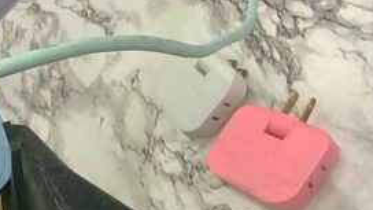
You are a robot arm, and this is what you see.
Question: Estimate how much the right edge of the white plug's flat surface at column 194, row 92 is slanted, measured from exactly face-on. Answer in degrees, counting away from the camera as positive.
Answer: -42

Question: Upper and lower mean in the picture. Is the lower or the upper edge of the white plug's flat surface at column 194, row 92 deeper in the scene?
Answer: upper

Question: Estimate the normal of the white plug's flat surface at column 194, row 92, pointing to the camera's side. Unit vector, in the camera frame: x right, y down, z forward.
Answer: x=-0.65, y=-0.28, z=-0.71

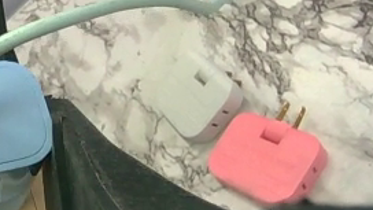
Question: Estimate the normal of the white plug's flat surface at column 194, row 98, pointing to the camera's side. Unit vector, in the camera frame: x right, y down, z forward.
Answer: x=-0.60, y=-0.32, z=-0.73

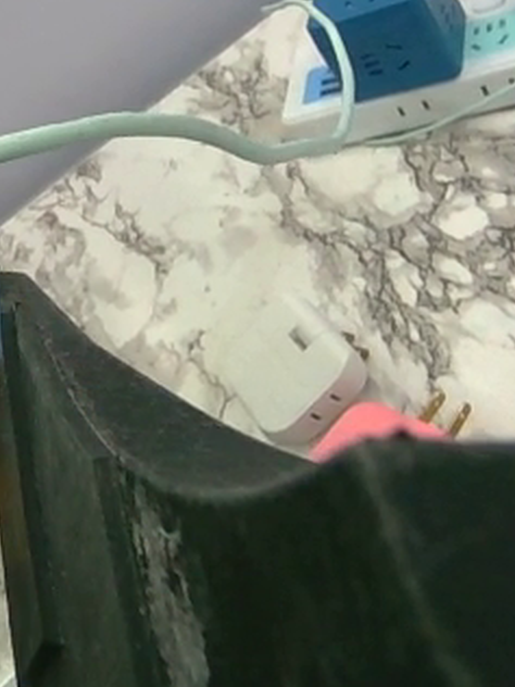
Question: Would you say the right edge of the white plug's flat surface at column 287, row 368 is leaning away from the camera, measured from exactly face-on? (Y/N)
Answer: N

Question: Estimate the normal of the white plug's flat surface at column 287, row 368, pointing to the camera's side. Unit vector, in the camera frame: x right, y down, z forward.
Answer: x=-0.62, y=-0.40, z=-0.68

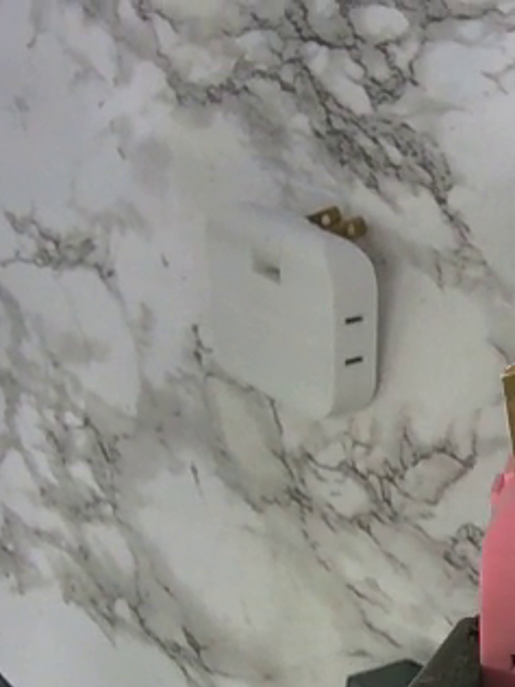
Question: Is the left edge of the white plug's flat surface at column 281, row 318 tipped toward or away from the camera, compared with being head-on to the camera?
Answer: away

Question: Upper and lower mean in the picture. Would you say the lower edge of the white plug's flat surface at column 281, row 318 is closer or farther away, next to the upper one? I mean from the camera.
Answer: farther away

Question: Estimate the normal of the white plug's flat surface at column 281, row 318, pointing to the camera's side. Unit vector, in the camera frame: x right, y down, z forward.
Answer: x=-0.84, y=0.17, z=-0.52

